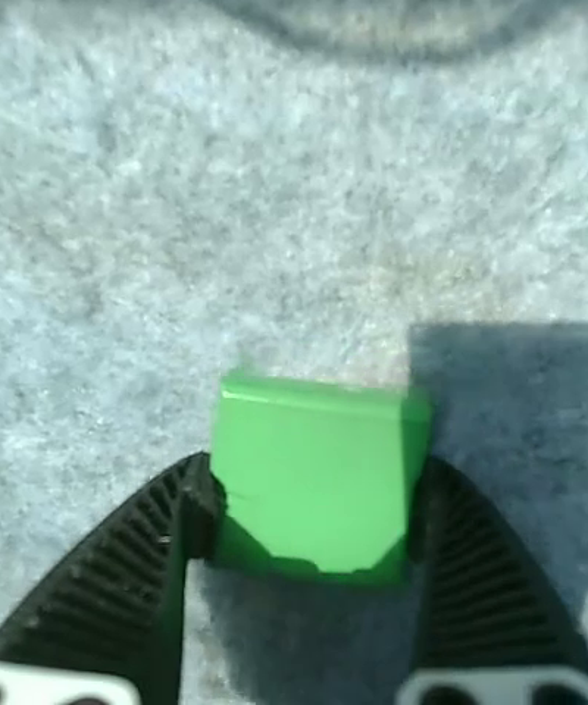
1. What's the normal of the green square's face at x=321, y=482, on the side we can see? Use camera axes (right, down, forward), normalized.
(-0.10, 0.18, -0.98)
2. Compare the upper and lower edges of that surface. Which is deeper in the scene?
The lower edge
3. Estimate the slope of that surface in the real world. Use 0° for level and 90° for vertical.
10°
